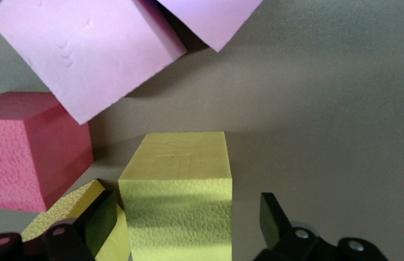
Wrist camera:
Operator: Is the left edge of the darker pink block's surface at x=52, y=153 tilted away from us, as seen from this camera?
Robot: No
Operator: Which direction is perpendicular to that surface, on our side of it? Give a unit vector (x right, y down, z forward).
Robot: (1.00, 0.03, -0.07)
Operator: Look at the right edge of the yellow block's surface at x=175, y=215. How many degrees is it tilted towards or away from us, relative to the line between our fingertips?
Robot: Towards by 2°
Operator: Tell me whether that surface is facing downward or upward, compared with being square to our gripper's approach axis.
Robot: Down
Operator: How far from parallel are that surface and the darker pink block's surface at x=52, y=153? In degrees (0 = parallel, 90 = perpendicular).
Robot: 88°
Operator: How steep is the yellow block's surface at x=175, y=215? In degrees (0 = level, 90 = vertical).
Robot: 1°
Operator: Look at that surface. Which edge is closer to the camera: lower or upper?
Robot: Upper
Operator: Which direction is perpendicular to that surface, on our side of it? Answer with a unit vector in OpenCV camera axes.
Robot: (-0.04, 0.38, -0.92)
